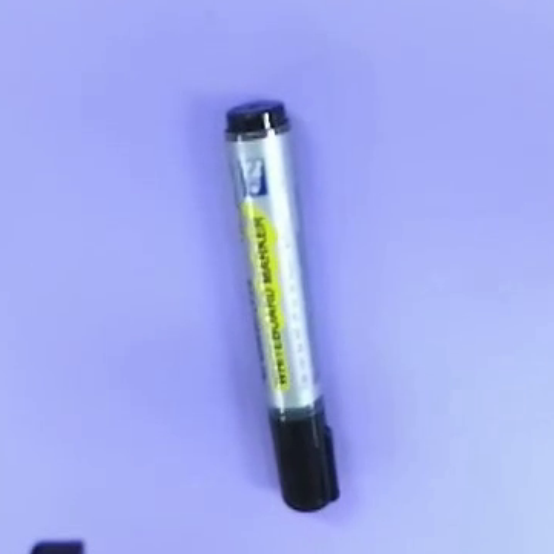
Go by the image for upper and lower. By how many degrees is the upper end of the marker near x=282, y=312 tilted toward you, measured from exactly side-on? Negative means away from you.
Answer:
21
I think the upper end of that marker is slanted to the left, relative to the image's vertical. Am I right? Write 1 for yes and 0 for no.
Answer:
1
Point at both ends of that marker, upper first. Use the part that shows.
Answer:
x=250, y=103 and x=312, y=511
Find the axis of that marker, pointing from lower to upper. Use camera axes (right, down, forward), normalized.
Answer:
[-0.15, -0.94, -0.32]
